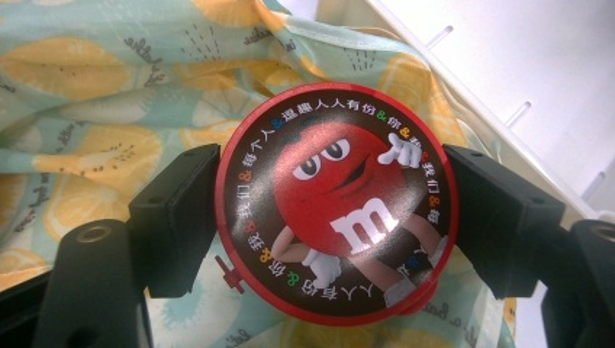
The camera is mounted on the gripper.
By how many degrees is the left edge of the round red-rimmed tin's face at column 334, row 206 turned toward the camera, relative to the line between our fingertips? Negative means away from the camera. 1
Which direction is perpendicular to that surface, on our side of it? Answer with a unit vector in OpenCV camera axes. [0.02, -0.21, -0.98]
